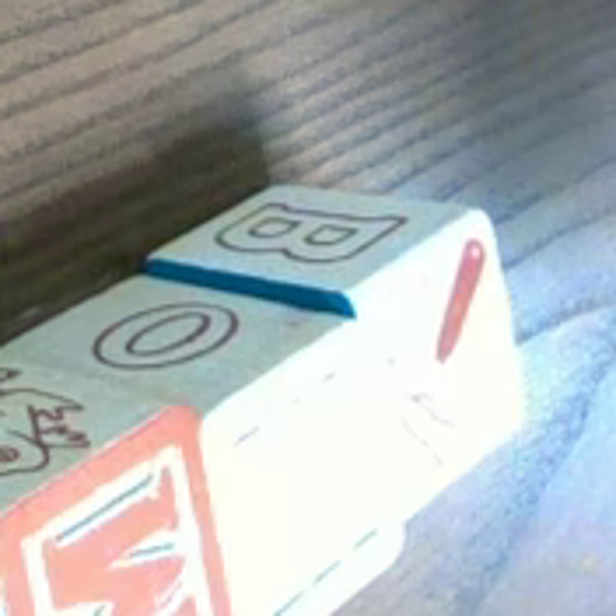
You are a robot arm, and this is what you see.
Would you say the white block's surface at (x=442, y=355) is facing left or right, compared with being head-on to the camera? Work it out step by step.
Normal (right, down, forward): x=0.84, y=0.13, z=-0.52
Result: Right
